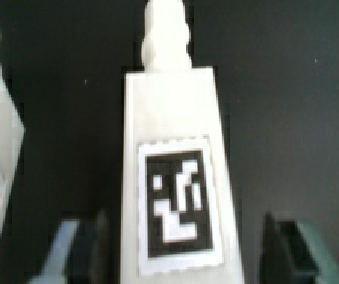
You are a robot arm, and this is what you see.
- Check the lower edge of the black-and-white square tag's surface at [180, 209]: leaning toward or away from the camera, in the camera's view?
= toward
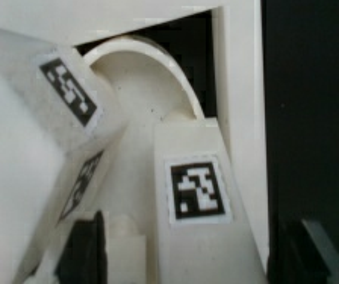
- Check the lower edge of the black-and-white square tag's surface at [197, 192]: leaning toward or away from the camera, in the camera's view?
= toward
